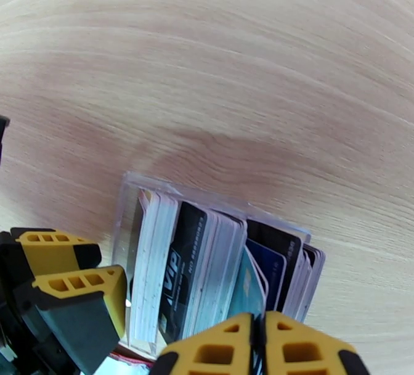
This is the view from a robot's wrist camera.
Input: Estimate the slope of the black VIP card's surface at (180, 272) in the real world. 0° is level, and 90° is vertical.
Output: 48°
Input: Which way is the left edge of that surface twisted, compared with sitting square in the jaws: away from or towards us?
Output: Away
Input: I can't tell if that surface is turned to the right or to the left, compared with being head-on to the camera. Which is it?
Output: Left
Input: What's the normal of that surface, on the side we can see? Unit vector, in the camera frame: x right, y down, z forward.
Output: x=-0.73, y=-0.18, z=-0.66
